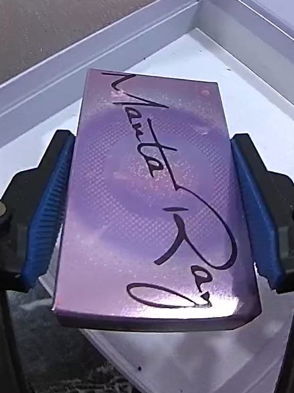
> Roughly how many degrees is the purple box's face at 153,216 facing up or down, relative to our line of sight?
28° up
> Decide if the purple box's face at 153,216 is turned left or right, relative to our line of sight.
Right
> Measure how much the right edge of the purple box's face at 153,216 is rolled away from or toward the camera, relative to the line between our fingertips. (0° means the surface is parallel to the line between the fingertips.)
9° away
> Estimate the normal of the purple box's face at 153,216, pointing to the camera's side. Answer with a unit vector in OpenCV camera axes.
x=0.17, y=-0.50, z=-0.85
